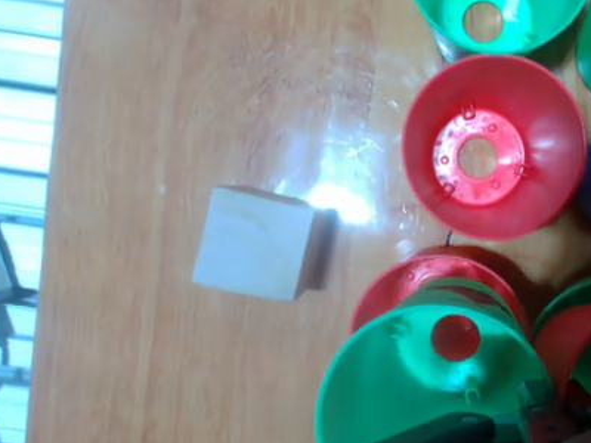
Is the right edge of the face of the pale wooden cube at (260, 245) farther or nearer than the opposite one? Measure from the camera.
Nearer
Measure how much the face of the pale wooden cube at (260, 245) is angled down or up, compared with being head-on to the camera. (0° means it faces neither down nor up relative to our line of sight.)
5 degrees down
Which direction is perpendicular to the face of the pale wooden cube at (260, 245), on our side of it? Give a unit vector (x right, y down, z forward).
[-0.17, 0.04, -0.98]
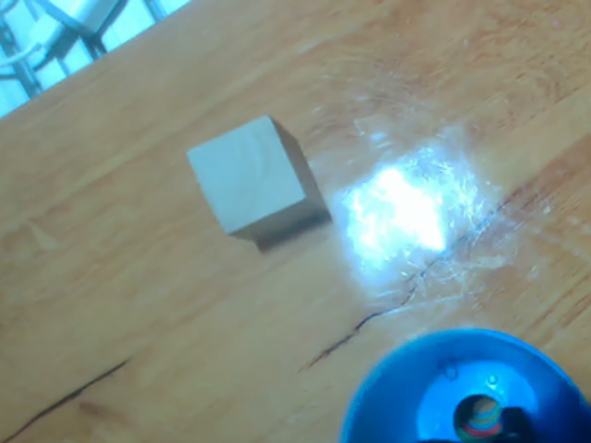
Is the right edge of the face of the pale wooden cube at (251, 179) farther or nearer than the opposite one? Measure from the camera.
Nearer
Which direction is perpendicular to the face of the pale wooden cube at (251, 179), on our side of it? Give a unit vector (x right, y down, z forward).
[-0.24, -0.10, -0.96]
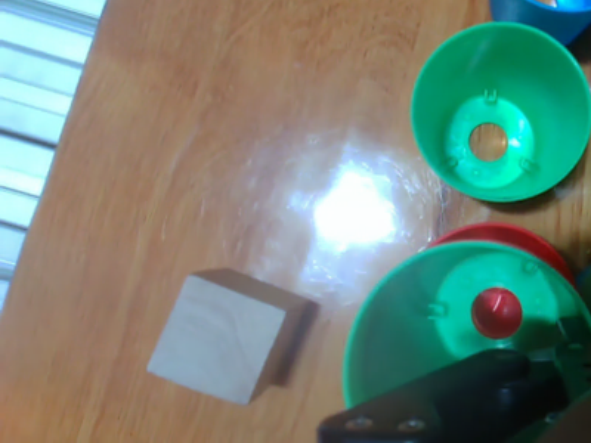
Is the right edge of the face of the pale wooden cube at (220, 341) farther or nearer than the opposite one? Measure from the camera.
Nearer
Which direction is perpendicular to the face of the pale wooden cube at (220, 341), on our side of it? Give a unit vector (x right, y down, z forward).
[-0.19, -0.02, -0.98]
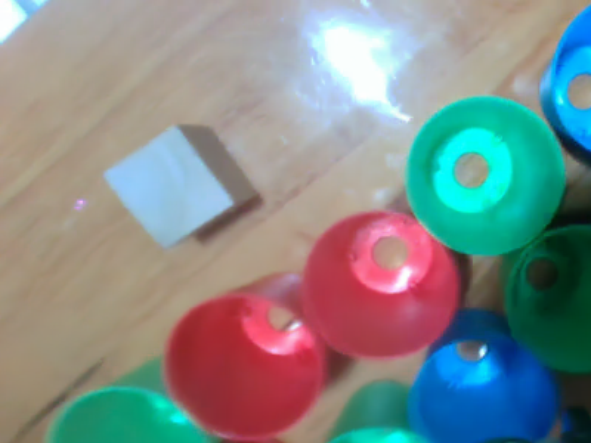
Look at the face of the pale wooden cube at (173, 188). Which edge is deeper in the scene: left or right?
The left edge
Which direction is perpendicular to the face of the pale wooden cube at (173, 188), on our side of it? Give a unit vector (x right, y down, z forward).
[-0.18, 0.15, -0.97]
